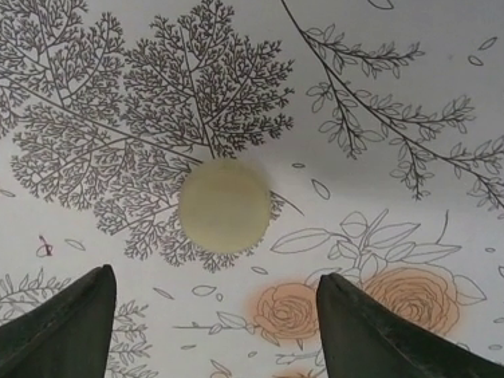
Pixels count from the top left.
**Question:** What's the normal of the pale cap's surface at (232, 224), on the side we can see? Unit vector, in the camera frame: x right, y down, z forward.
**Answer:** x=-0.06, y=0.13, z=-0.99

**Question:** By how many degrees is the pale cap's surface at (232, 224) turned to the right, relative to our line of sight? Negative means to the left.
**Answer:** -6

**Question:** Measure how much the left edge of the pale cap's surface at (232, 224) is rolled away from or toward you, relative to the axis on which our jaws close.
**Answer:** Away by 7°

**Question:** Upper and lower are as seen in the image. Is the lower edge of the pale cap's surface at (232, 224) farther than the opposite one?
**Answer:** Yes

